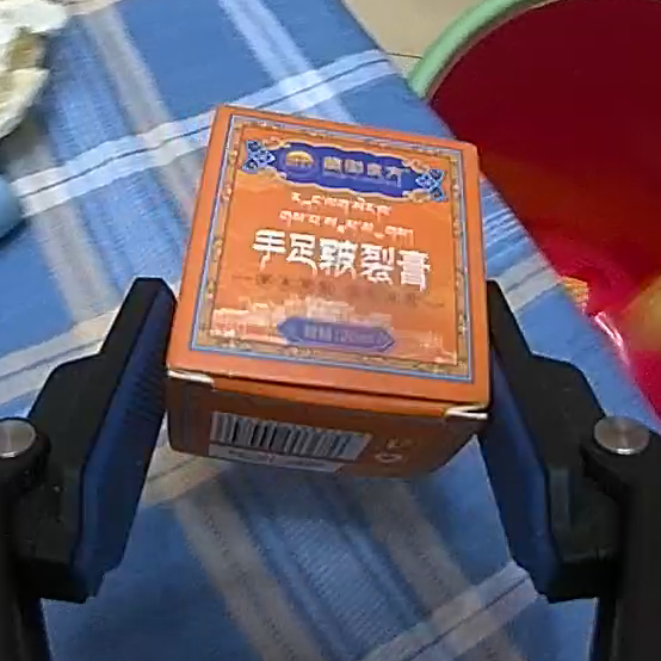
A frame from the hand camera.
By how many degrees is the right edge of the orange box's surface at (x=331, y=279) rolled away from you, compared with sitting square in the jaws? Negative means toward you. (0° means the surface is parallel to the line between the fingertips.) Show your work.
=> Normal (right, down, forward): (0.14, -0.31, -0.94)
Line between the fingertips: (1.00, 0.00, 0.02)
Result: 7
